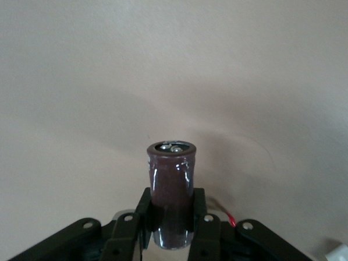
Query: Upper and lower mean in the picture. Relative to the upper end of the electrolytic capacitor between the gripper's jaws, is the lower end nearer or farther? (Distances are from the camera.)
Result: farther
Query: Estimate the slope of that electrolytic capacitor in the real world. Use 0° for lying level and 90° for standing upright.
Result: 2 deg
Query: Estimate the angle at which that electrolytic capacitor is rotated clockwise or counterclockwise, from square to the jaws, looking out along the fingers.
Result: 0 deg
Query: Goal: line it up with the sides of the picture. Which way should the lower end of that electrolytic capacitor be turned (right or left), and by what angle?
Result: turn it left by 2 deg
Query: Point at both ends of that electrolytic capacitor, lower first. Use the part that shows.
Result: (x=173, y=249) and (x=169, y=141)
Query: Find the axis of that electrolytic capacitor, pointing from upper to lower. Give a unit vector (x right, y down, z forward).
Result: x=0.03, y=0.98, z=0.21
